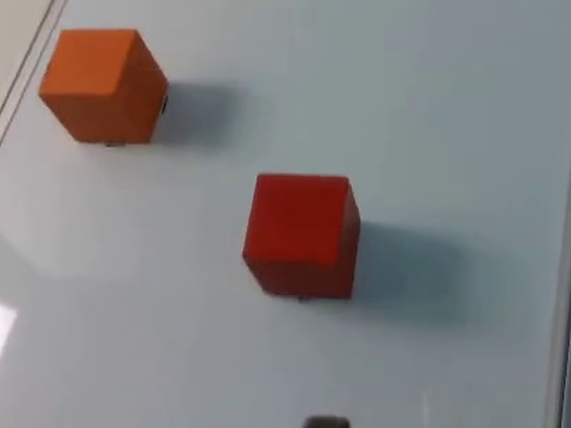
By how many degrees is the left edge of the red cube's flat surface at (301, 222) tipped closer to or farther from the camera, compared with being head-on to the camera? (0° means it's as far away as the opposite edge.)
Farther by 13°
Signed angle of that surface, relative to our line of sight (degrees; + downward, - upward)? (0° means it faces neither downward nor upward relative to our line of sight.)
-28
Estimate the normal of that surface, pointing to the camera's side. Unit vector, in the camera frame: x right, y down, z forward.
[-0.22, -0.47, -0.85]
